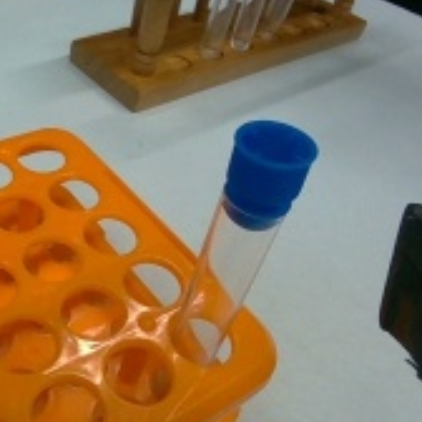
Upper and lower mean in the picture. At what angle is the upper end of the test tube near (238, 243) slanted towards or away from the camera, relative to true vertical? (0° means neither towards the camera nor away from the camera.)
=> towards by 1°
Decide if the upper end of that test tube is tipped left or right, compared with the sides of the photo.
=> right
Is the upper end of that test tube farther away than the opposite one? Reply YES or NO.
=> NO
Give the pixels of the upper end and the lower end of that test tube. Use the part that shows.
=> (286, 124) and (190, 359)
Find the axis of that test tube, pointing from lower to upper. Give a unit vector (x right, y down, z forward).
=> x=0.23, y=-0.71, z=-0.66
